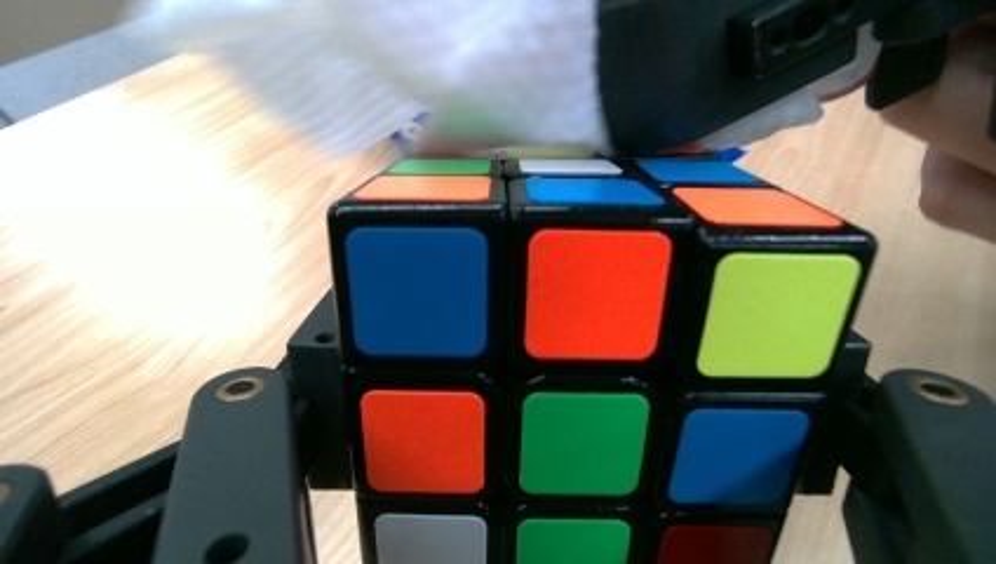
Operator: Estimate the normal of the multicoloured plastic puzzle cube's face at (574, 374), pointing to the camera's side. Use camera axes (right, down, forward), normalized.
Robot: [-0.05, 0.36, -0.93]
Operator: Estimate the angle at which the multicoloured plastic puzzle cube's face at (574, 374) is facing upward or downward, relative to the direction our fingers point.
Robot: downward by 3 degrees
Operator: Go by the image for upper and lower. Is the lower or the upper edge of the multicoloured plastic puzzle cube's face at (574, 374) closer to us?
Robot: the upper edge
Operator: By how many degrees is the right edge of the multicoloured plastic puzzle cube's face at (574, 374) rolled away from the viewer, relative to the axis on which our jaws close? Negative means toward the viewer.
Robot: -3
